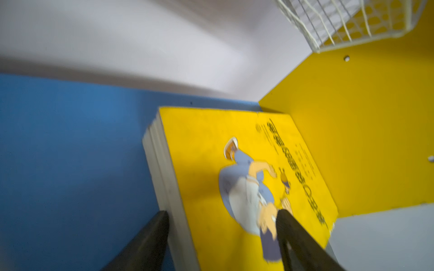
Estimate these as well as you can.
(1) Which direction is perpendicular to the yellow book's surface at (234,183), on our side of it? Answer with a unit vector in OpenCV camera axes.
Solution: [0.59, -0.42, -0.69]
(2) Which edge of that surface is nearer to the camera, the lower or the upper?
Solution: the lower edge
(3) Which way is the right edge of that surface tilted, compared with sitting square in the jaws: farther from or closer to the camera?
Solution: farther from the camera
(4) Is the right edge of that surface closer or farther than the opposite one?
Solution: farther
